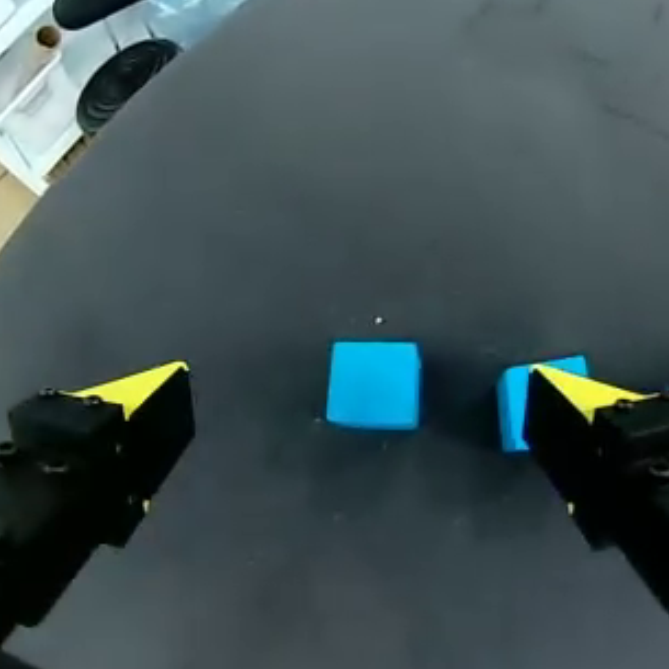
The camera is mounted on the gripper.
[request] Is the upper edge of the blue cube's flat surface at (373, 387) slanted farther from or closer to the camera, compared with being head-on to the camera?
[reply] farther from the camera
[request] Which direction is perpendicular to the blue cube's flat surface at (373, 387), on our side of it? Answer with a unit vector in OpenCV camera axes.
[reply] (-0.19, -0.30, -0.94)
